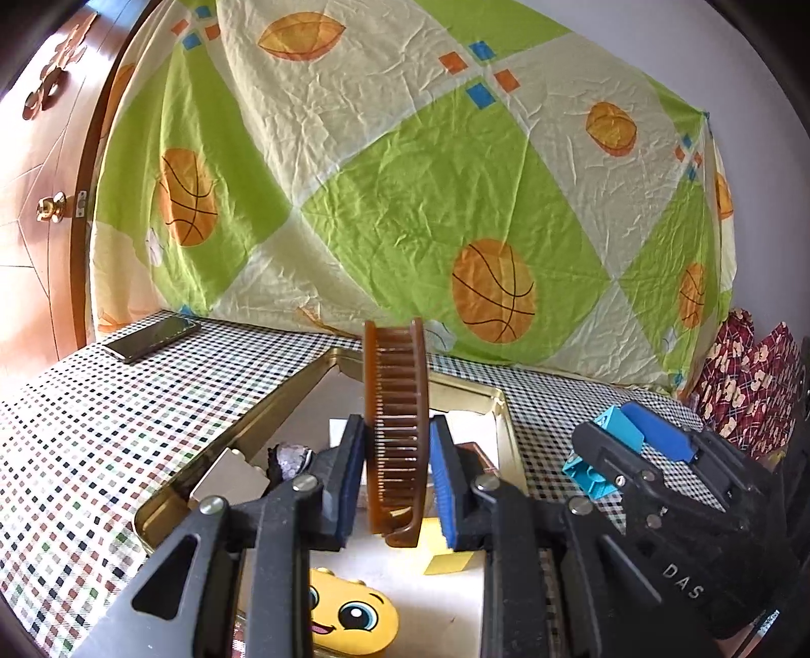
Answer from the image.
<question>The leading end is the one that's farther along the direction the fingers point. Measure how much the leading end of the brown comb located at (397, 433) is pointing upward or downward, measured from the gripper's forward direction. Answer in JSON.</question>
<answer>{"direction": "up", "degrees": 73}</answer>
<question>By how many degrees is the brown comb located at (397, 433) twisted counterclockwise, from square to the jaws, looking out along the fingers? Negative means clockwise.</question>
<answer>1</answer>
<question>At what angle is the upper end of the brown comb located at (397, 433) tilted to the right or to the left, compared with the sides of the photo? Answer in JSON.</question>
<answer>{"direction": "left", "degrees": 1}</answer>
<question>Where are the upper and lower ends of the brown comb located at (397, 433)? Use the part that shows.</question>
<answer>(395, 318) and (398, 547)</answer>
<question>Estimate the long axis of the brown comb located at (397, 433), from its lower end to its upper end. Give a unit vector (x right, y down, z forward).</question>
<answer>[-0.01, -1.00, 0.09]</answer>
